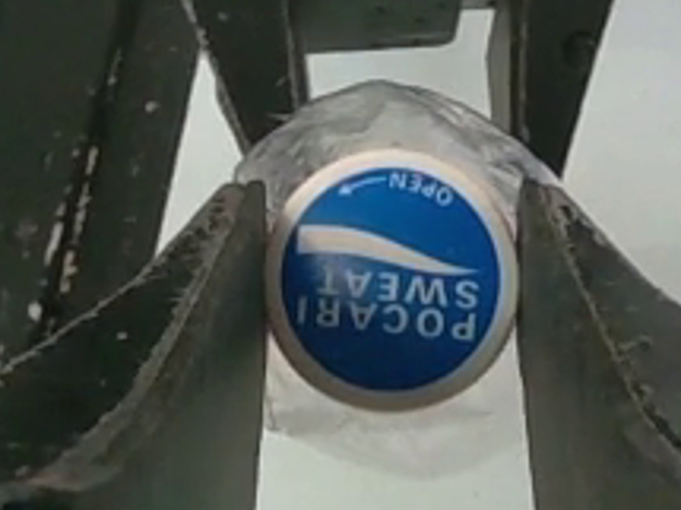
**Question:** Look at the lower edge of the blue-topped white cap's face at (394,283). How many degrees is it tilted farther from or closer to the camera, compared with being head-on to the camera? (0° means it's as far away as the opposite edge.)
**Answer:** farther by 7 degrees

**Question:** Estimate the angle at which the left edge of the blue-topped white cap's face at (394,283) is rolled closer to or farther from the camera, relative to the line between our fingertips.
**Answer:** closer by 3 degrees

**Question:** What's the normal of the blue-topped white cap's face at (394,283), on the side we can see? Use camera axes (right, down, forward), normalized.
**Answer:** (-0.01, 0.09, -1.00)

